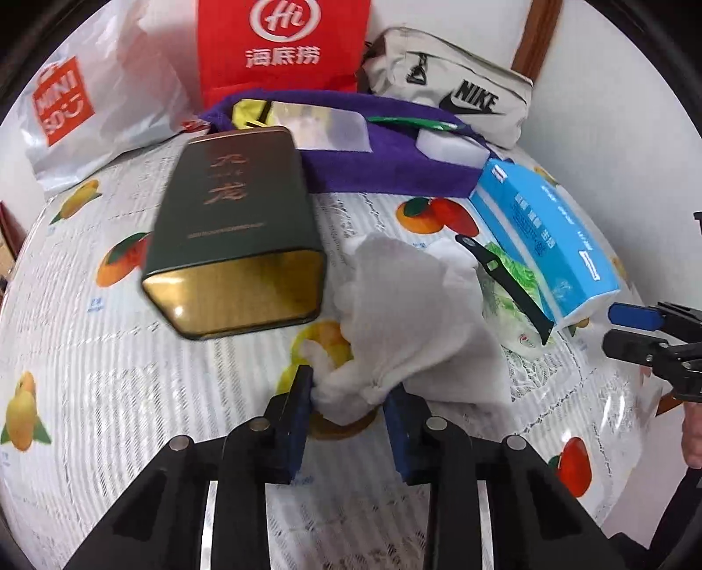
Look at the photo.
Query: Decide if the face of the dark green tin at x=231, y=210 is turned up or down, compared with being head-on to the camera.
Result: Up.
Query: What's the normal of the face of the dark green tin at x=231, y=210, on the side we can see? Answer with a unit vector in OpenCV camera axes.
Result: [0.17, -0.55, -0.82]
